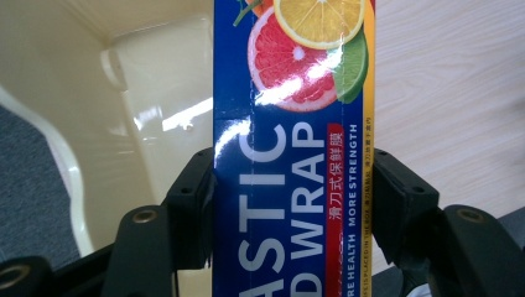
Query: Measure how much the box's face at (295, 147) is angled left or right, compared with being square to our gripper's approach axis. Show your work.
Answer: Normal (right, down, forward): [0.00, -0.01, -1.00]
Fingers: [0.00, -0.30, 0.95]
Result: 0 degrees
